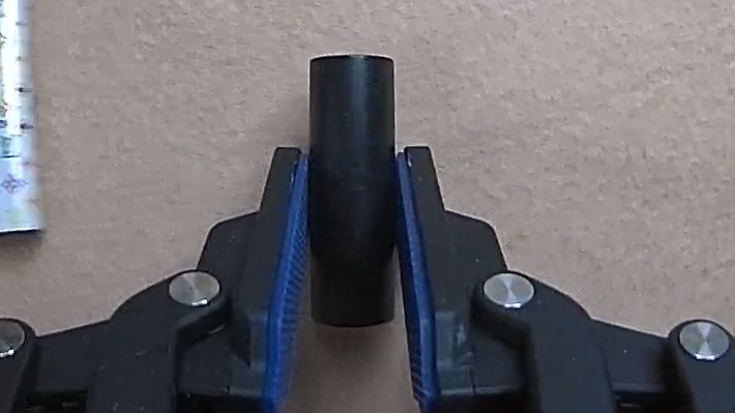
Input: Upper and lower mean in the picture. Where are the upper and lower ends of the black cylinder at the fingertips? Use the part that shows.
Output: x=353, y=55 and x=352, y=326
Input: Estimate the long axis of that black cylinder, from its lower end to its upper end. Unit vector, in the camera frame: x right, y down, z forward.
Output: (0.01, -0.99, -0.17)
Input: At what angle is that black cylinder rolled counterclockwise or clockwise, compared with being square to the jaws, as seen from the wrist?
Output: 0 degrees
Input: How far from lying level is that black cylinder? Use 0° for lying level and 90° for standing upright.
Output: 7 degrees
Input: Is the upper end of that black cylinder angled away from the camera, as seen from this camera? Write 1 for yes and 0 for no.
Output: 0
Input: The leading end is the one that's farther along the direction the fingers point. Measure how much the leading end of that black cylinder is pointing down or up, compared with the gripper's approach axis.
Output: up by 67 degrees
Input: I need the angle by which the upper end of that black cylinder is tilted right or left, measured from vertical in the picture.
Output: 0 degrees
